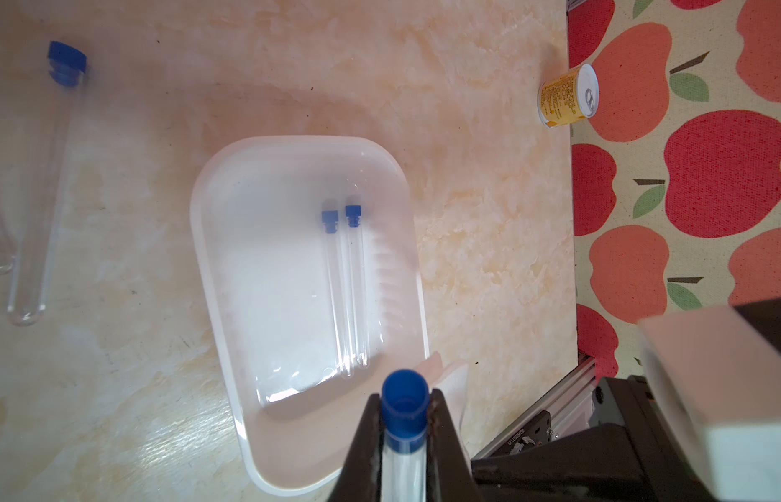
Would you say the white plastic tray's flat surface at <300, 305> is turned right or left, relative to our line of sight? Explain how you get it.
Normal (right, down, forward): (0.54, 0.06, -0.84)
Result: Right

